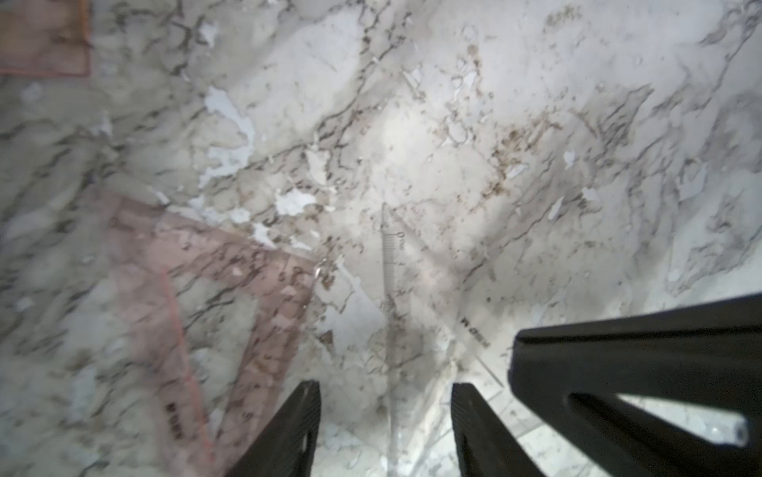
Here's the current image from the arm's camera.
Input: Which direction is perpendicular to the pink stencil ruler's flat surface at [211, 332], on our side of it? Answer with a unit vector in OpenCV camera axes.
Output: x=0.23, y=0.06, z=-0.97
